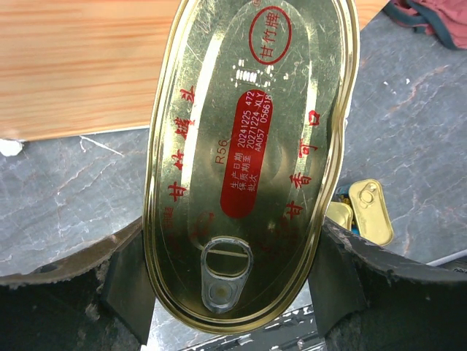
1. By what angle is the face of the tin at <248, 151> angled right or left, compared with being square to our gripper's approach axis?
Right by 3°.
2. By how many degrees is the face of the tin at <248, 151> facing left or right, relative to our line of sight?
Right by 5°.
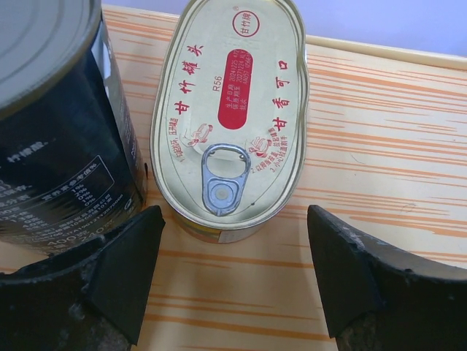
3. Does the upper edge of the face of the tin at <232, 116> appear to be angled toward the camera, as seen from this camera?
No.
